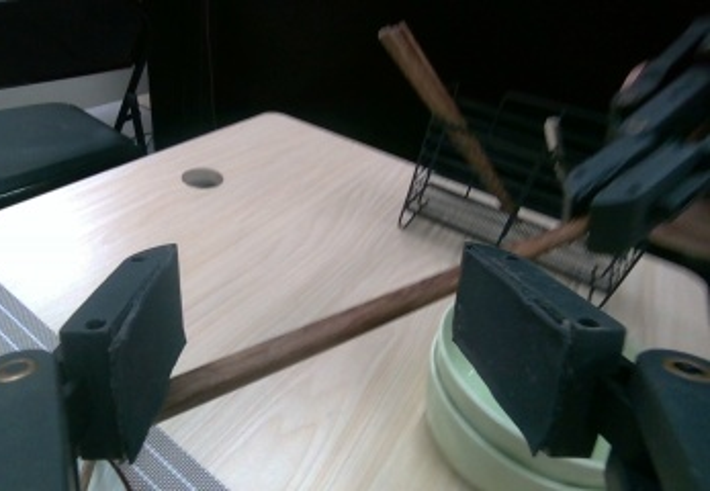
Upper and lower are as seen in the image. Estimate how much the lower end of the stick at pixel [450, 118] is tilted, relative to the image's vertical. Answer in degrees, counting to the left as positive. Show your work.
Ends: lower [512, 211]; upper [387, 24]
Result: -34
